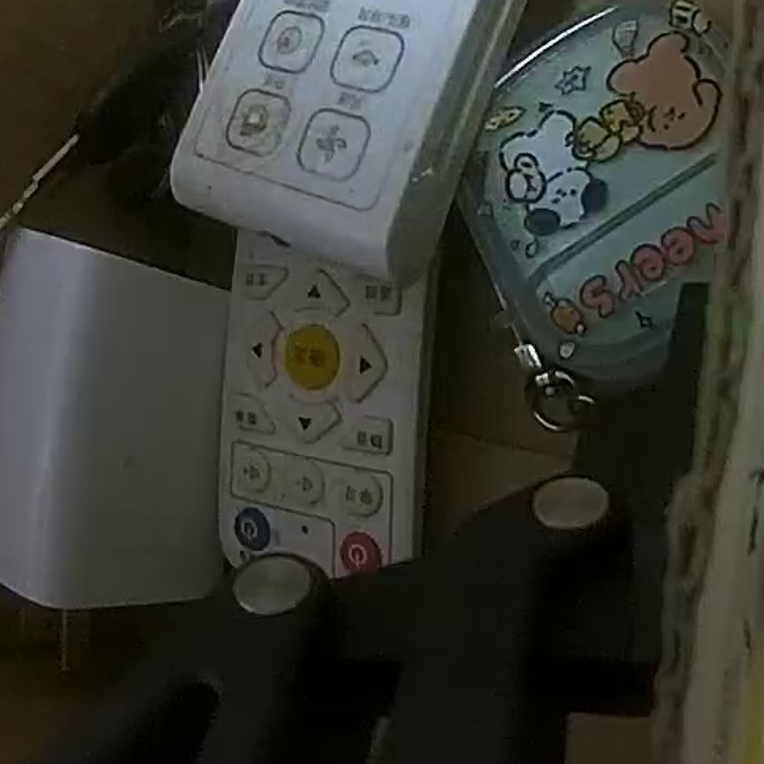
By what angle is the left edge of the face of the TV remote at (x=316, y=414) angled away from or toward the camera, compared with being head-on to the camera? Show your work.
Normal (right, down, forward): x=-0.45, y=0.03, z=-0.89
Result: away by 31 deg
